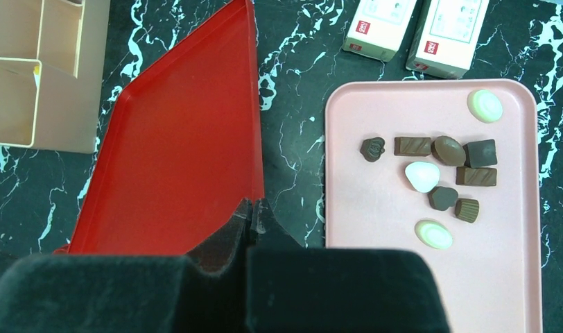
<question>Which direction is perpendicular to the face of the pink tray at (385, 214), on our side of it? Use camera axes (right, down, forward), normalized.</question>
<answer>[-0.06, -0.03, -1.00]</answer>
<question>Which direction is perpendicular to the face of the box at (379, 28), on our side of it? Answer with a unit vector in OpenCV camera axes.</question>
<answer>[-0.08, -0.02, -1.00]</answer>
